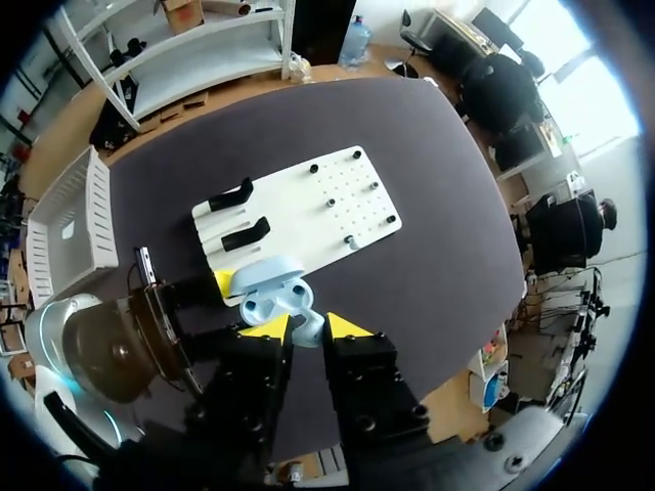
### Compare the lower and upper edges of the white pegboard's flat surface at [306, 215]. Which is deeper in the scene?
The upper edge

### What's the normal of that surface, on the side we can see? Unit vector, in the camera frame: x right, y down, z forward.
(0.21, -0.13, -0.97)

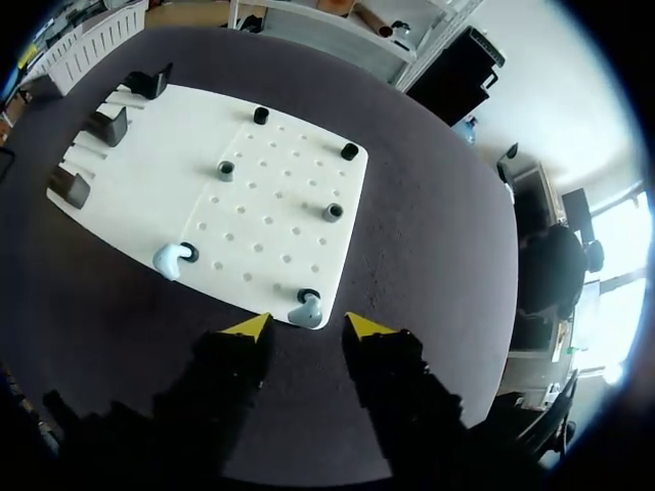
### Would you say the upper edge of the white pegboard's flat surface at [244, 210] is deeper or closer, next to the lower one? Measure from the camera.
Deeper

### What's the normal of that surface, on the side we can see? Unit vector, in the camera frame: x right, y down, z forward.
(0.36, -0.20, -0.91)

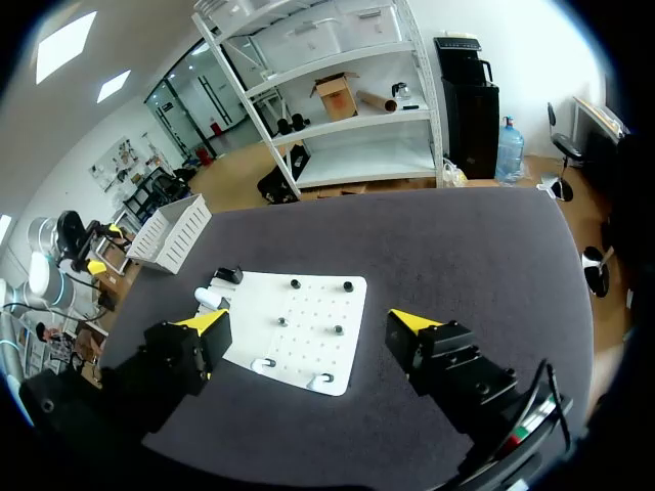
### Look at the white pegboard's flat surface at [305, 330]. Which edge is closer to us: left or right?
The right edge

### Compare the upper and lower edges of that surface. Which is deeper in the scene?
The upper edge

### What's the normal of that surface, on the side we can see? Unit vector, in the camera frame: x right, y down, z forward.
(-0.31, -0.61, -0.73)

